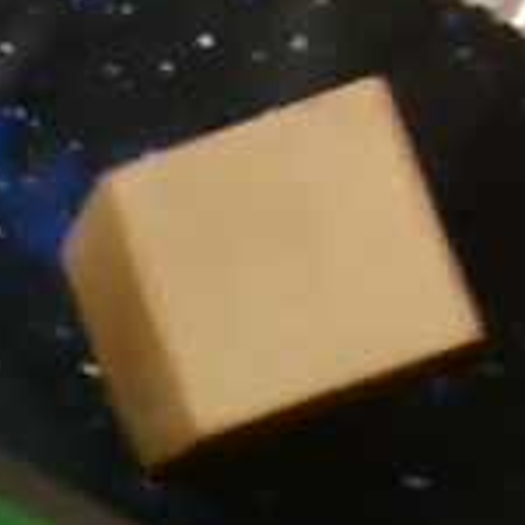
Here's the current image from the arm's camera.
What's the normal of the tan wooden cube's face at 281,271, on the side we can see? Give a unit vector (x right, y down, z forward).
[0.25, -0.25, -0.93]
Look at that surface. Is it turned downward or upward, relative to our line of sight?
up
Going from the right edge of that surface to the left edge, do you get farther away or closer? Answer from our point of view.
closer
